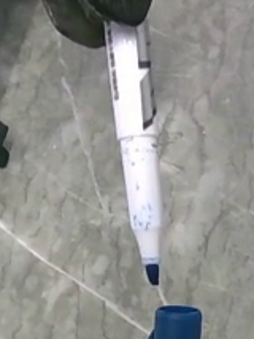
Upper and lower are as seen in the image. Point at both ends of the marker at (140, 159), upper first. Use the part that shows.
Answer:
(125, 21) and (153, 284)
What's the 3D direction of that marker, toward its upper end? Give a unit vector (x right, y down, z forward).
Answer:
x=-0.10, y=-0.99, z=0.03
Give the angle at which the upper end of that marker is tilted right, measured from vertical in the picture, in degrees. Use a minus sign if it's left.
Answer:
-6
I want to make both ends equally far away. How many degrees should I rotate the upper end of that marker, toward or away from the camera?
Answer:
Turn it toward the camera by 3 degrees
